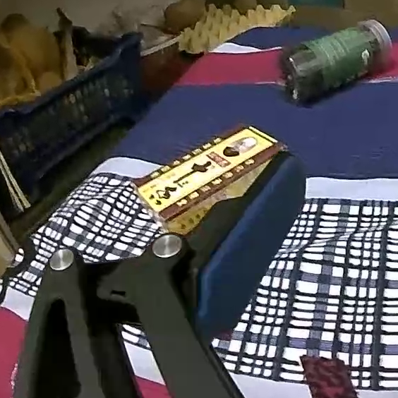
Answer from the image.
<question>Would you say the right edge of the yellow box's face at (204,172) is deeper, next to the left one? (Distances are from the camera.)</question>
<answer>no</answer>
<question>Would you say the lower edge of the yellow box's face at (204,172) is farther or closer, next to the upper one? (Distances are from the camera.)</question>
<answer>closer</answer>
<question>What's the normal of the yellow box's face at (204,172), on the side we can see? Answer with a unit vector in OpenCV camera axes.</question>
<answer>[-0.27, -0.76, -0.59]</answer>
